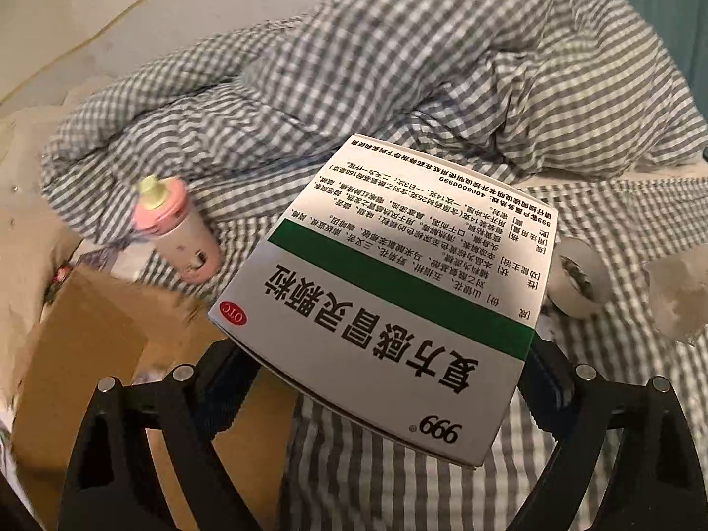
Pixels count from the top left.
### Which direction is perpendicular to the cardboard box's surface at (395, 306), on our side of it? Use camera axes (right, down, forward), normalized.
[-0.06, -0.40, -0.92]

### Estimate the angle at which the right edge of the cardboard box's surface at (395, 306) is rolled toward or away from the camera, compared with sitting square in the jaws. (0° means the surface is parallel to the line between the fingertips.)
1° away.

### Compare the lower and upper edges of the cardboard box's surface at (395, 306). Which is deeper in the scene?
Upper.

